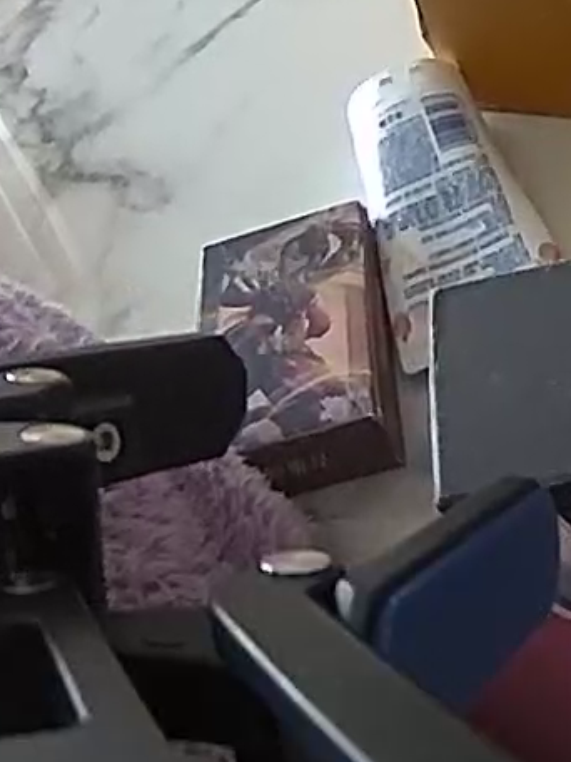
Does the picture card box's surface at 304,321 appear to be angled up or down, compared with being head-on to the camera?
up

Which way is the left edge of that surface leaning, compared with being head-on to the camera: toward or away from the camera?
away from the camera

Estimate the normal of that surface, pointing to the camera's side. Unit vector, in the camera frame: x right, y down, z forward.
x=-0.41, y=-0.61, z=-0.68

